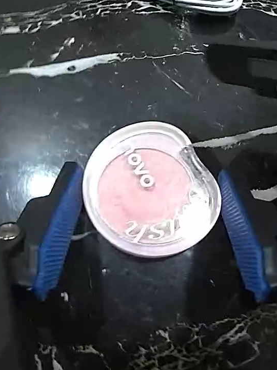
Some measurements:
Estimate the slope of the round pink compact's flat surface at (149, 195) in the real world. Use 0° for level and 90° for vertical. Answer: 1 deg.
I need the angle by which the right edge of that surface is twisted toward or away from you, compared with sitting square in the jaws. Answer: Away by 3 deg.
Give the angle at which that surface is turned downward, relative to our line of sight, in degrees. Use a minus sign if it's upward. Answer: -14
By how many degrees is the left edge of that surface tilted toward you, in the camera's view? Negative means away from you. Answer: 4
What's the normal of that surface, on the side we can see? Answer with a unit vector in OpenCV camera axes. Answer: (0.03, -0.28, -0.96)
